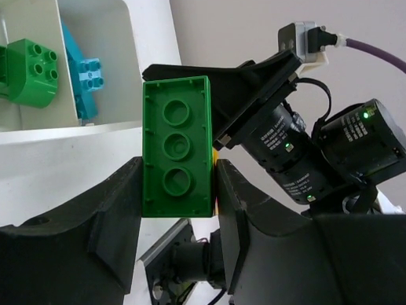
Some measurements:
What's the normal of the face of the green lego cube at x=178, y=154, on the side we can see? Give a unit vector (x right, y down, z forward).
[-0.16, -0.22, -0.96]
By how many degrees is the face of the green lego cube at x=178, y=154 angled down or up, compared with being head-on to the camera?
13 degrees up
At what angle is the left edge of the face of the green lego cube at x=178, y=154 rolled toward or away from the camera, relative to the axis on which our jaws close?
10 degrees away
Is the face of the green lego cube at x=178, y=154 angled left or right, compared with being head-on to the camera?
Left
